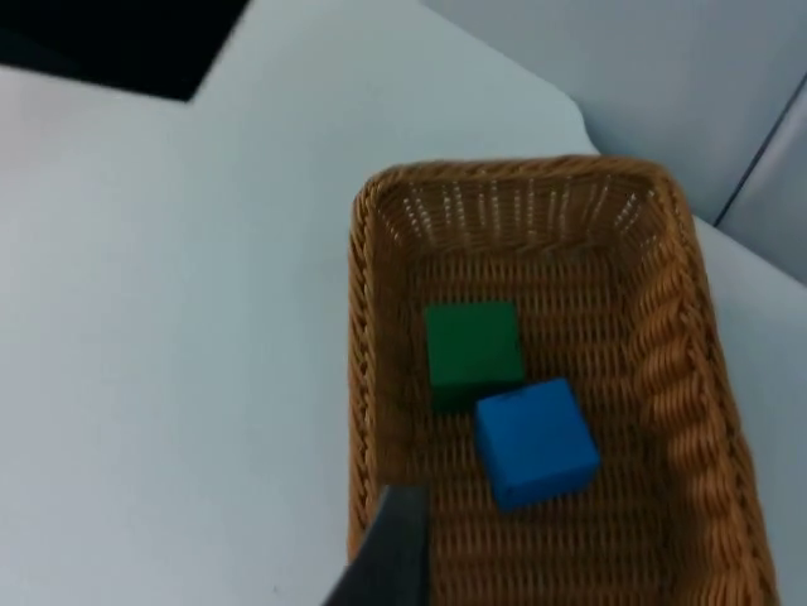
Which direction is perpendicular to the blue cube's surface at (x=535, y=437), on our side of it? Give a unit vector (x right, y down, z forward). [-0.05, -0.47, -0.88]
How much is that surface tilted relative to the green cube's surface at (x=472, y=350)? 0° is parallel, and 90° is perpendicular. 1°.
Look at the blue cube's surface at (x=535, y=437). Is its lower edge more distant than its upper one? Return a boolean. False
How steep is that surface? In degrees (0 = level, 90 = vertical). 1°.
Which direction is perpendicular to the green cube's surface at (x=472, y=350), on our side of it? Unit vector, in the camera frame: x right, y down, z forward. [-0.03, -0.47, -0.88]
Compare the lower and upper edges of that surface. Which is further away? Upper.
